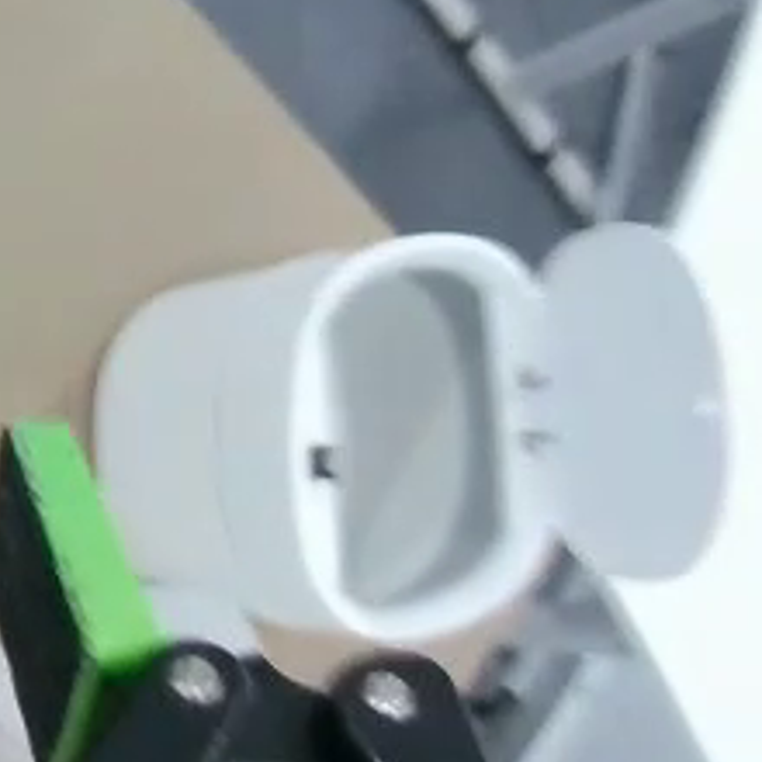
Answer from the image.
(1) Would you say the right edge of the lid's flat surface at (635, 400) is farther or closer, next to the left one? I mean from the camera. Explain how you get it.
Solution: Normal (right, down, forward): (-0.91, 0.14, -0.40)
Result: Closer.
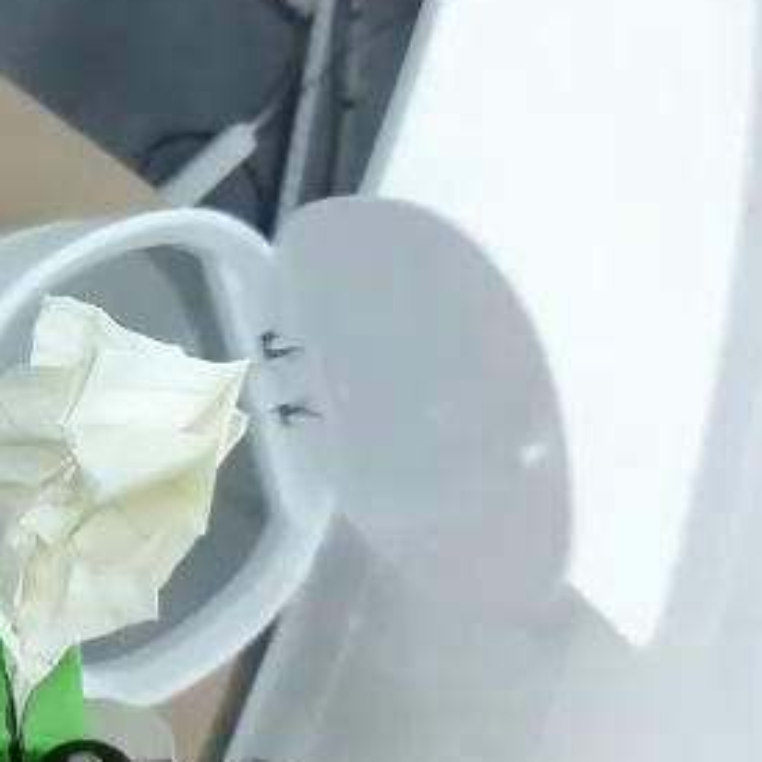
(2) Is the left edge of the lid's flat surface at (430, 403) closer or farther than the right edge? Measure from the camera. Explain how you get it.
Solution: Normal (right, down, forward): (-0.75, 0.39, -0.54)
Result: Farther.
